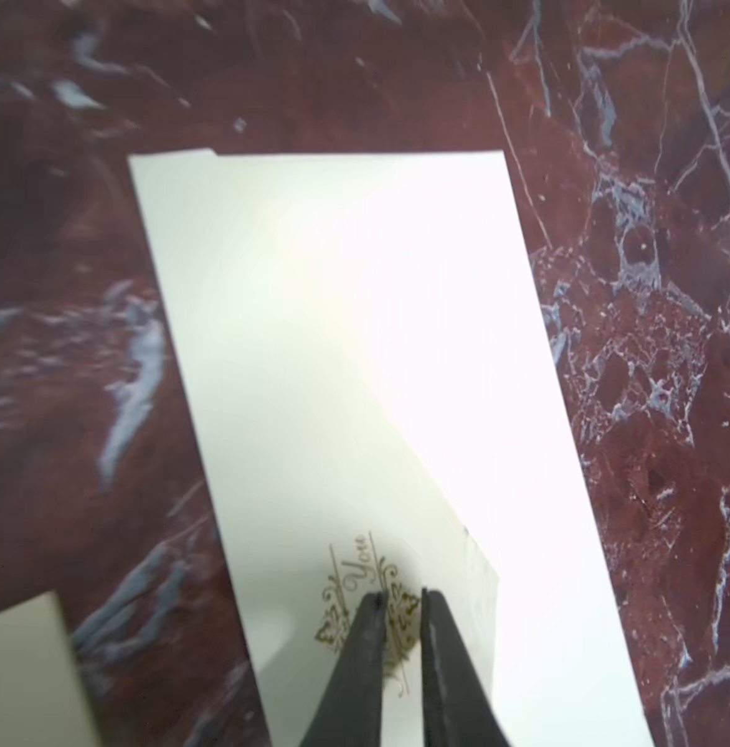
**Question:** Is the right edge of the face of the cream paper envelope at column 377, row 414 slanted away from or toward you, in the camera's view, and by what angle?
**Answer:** away by 22 degrees

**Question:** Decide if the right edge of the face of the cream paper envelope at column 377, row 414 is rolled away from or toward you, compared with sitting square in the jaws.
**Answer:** away

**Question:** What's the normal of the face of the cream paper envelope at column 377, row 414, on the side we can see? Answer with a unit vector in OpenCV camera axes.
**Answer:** (0.35, -0.12, -0.93)

